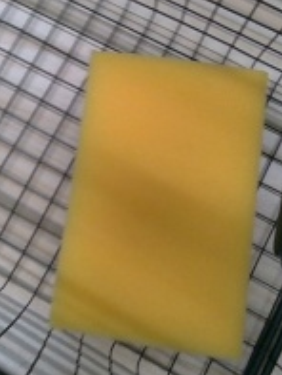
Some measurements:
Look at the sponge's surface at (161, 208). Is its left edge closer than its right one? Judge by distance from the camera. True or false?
true
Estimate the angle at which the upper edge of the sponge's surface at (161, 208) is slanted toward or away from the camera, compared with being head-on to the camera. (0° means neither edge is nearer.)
away from the camera by 6°
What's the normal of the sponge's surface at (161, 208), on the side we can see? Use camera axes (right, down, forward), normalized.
(0.10, -0.15, -0.98)
